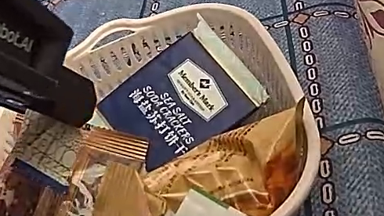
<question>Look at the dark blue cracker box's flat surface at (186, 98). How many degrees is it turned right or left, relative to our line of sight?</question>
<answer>Left by 5°.</answer>
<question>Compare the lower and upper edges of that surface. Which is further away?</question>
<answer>The upper edge.</answer>
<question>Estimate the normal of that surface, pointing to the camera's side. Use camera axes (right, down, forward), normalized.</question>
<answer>x=-0.08, y=-0.23, z=-0.97</answer>
